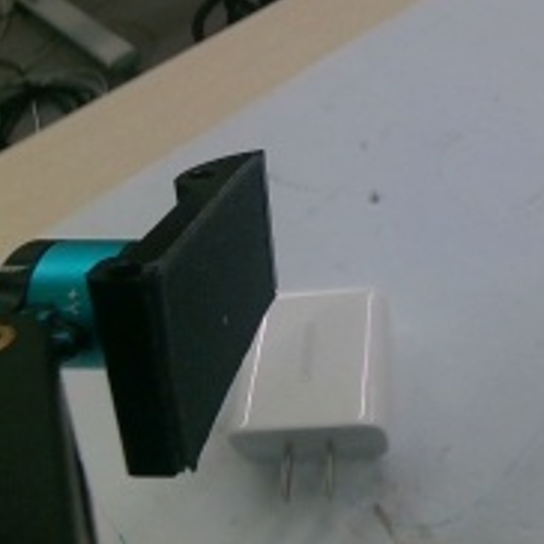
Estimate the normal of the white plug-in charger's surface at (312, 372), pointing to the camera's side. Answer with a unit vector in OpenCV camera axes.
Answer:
[-0.20, -0.60, -0.77]
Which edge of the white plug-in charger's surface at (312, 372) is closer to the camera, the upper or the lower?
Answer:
The lower edge
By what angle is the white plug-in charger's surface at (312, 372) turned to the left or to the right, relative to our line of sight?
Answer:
To the left by 11 degrees
